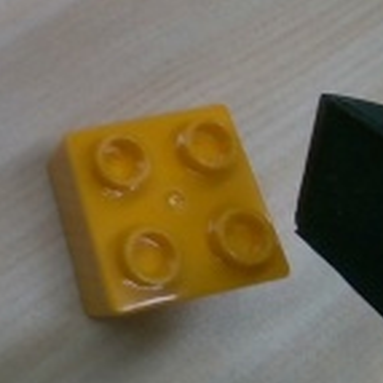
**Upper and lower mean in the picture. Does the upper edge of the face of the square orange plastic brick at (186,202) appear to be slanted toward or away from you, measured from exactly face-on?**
away

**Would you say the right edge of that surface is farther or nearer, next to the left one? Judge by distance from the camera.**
farther

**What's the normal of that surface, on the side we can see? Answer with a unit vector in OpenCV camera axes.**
x=0.36, y=-0.21, z=-0.91

